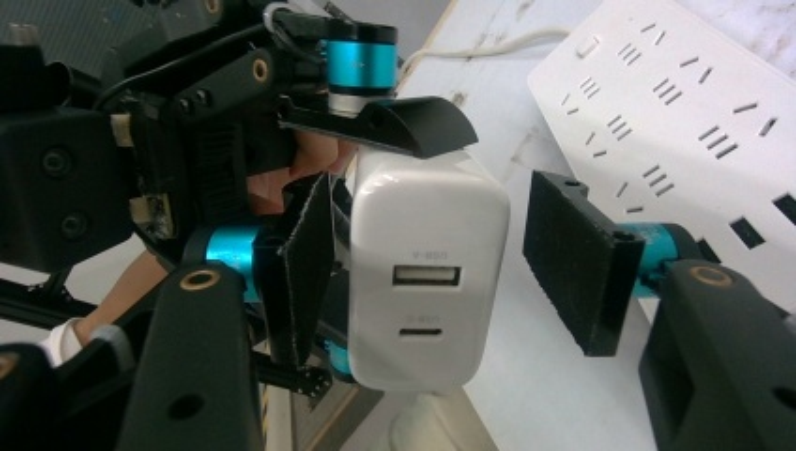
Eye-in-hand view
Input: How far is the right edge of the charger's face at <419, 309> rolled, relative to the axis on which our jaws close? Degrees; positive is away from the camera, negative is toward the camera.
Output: -2
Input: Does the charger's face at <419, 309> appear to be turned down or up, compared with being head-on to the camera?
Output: Down
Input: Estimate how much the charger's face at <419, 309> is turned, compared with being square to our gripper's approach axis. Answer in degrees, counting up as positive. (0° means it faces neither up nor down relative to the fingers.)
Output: -6
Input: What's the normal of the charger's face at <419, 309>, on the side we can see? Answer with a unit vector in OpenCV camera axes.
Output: (-0.04, 0.40, -0.92)
